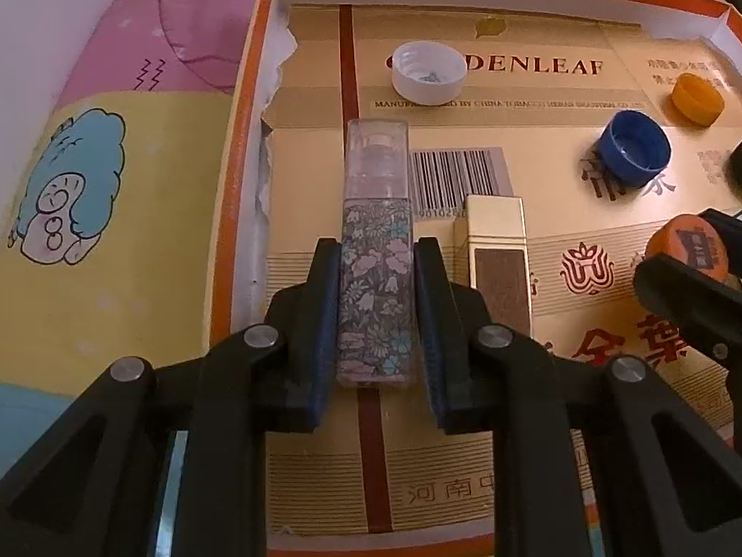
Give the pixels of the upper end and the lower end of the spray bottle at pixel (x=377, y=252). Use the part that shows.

(x=377, y=119) and (x=377, y=385)

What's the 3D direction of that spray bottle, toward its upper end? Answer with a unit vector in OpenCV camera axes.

(0.01, -0.95, 0.32)

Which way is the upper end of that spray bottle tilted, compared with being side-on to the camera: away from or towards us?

Away.

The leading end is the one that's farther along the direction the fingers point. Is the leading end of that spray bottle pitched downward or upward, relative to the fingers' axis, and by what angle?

Up by 38 degrees.

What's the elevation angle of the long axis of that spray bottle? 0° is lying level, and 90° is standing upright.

3 degrees.

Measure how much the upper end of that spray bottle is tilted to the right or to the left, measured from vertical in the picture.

0 degrees.

